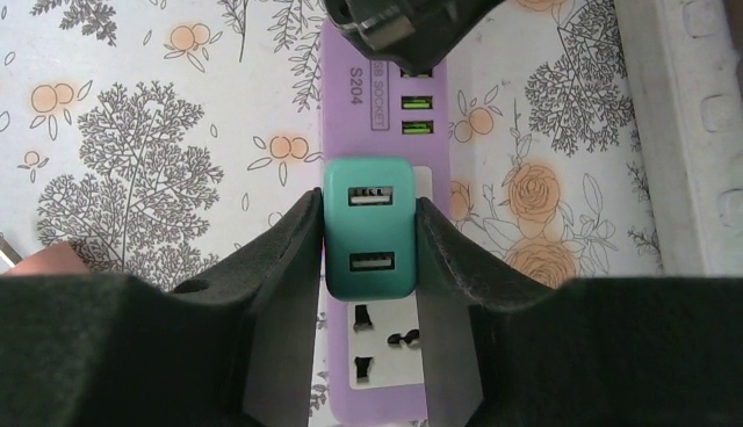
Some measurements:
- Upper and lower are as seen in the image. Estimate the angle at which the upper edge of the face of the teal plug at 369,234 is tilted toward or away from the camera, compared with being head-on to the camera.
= Toward the camera by 5 degrees
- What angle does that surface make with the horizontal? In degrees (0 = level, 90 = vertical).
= 6 degrees
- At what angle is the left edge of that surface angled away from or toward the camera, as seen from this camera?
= Toward the camera by 5 degrees
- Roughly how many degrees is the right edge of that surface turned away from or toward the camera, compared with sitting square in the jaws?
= Away from the camera by 6 degrees
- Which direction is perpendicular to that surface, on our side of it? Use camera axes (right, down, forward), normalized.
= x=0.09, y=0.05, z=-0.99
